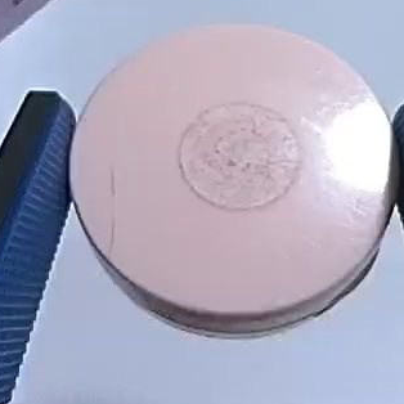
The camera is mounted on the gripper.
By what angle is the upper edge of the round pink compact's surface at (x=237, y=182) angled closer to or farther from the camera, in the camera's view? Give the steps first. Normal (right, down, forward): x=-0.12, y=-0.36, z=-0.93
Result: 23° farther.
